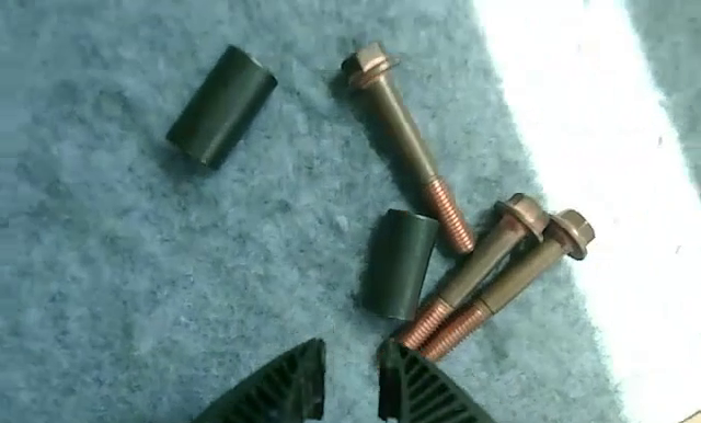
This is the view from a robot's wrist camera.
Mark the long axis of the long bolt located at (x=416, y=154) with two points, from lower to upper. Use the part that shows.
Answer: (x=469, y=252) and (x=359, y=49)
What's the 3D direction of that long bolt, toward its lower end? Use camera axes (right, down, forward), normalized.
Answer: x=0.51, y=0.85, z=0.15
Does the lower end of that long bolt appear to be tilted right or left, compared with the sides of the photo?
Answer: Right.
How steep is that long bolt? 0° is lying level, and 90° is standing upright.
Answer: 4 deg.
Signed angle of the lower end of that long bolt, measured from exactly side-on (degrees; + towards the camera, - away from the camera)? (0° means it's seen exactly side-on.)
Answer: -7
